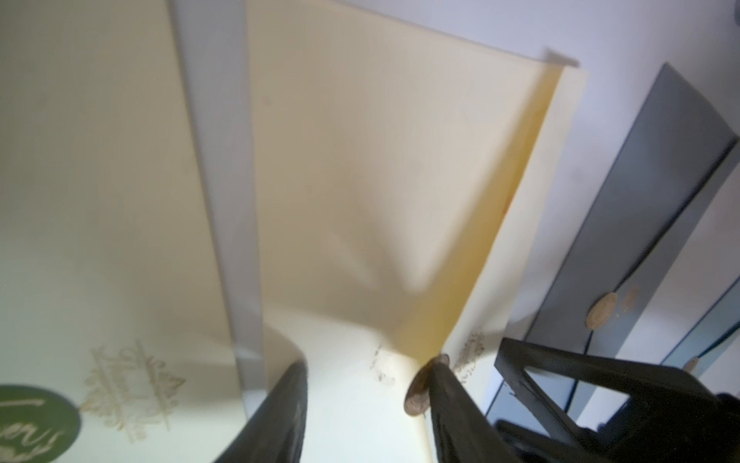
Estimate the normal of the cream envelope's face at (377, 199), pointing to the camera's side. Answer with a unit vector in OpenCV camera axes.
x=0.30, y=0.38, z=-0.88
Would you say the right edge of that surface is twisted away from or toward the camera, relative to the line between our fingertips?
Away from the camera
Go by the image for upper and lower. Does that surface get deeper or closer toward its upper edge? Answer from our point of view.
Closer
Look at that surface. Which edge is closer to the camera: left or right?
The left edge
